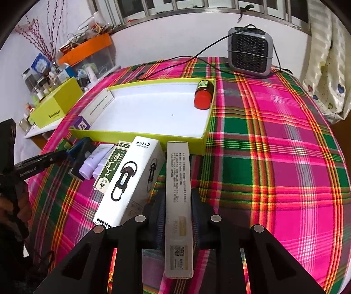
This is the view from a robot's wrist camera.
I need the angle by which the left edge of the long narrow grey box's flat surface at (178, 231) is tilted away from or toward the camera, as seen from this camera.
1° away
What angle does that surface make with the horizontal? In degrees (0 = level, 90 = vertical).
9°
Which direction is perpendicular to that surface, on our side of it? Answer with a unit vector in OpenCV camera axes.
(-0.04, -0.60, -0.80)
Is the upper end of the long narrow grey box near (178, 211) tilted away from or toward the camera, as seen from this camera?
away
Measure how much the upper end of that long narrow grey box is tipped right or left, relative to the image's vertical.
1° left
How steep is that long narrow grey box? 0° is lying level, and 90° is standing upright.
1°
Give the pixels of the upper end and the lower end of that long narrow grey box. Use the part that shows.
(177, 141) and (179, 279)
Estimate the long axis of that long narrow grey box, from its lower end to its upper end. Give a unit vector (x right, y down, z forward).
(0.01, -0.80, 0.60)
